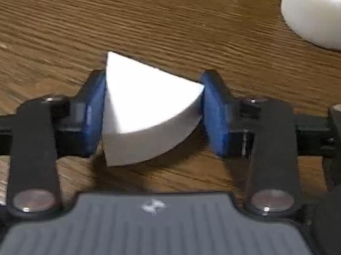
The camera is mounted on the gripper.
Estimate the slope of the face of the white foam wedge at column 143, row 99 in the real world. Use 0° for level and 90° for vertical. 13 degrees
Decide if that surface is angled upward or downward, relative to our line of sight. up
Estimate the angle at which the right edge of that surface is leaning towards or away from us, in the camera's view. away by 7 degrees
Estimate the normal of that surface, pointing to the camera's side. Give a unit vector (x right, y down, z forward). [0.16, -0.44, -0.88]
